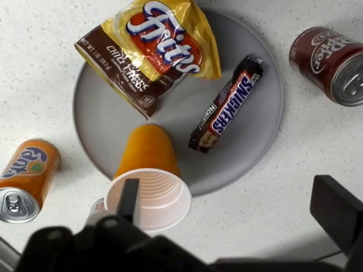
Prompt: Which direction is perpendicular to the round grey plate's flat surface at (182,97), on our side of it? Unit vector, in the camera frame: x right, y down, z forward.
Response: [0.10, 0.49, -0.86]

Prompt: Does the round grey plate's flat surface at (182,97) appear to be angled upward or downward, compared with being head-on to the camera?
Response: downward

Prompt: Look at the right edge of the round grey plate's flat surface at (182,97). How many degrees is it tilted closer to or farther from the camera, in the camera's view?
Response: 7° farther from the camera

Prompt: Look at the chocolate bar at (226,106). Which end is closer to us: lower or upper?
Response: the upper end

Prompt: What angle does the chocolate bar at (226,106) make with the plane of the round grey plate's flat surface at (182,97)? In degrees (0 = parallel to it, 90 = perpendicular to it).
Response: 1°

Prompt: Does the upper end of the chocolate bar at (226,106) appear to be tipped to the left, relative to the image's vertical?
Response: nope

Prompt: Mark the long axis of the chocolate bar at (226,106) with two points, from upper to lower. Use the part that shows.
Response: (258,57) and (195,151)

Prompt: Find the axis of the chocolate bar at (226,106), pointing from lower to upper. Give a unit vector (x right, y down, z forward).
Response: [0.49, -0.78, -0.40]

